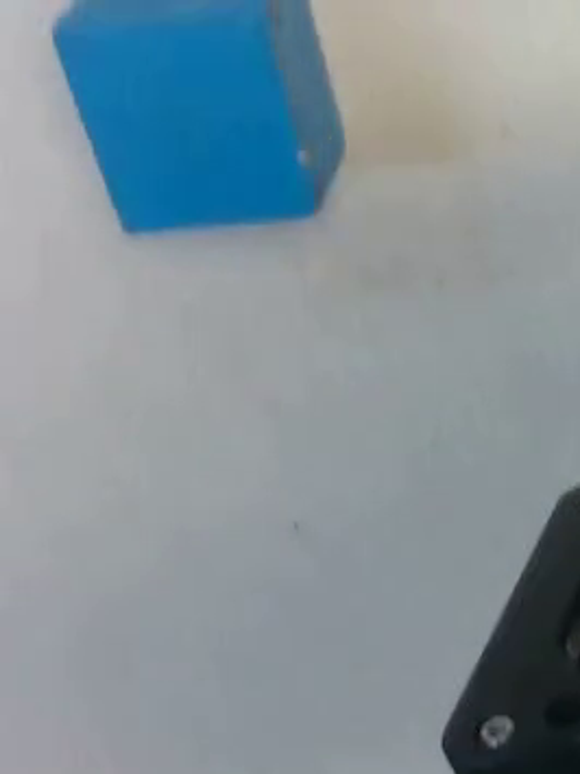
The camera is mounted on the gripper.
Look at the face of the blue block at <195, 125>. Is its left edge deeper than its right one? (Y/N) Y
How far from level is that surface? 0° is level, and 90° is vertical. 0 deg
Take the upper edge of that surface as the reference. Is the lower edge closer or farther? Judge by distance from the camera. farther
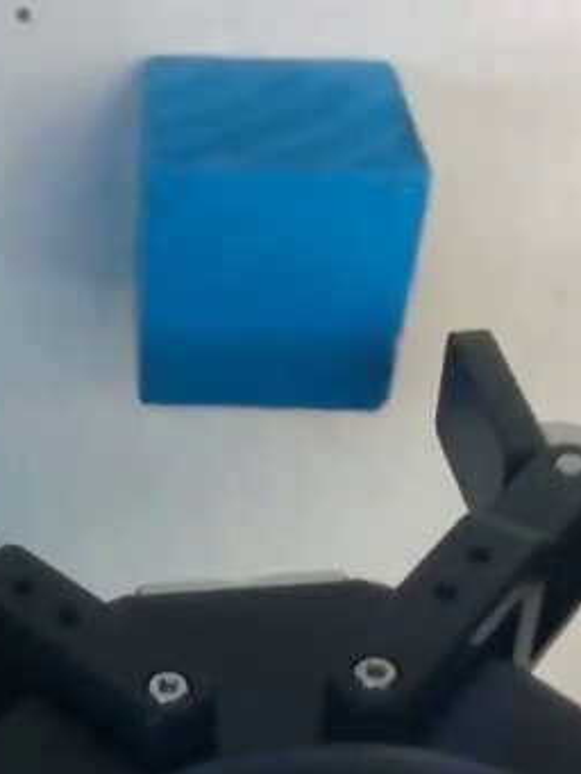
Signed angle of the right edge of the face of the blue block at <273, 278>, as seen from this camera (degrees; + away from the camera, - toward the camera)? 4
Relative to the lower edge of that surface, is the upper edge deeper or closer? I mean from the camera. closer
